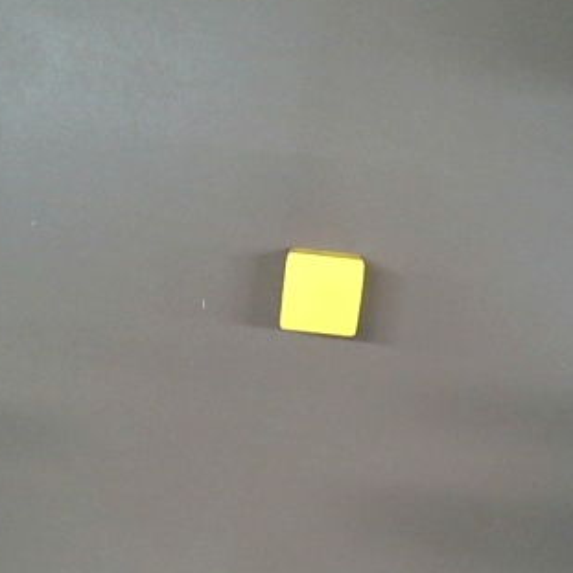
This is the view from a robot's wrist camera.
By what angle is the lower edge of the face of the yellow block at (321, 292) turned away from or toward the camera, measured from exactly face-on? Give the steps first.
Normal (right, down, forward): x=-0.05, y=0.10, z=-0.99
Result: Away by 6 degrees.
